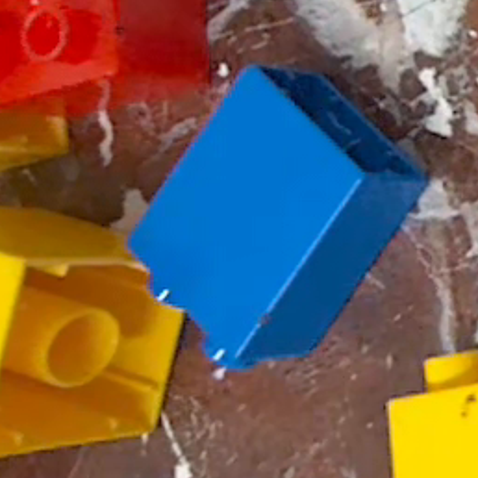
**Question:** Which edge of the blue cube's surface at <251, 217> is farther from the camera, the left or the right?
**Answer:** left

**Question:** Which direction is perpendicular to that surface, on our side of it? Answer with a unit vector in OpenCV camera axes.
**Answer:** (-0.73, -0.02, -0.68)

